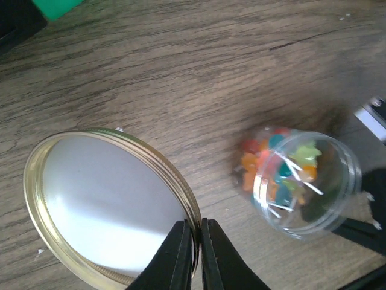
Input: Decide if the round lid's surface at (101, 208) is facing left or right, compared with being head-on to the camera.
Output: Left.
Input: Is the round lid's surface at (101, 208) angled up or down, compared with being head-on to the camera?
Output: Down.
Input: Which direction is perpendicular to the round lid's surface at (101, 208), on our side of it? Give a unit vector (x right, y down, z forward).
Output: (-0.20, 0.35, -0.92)
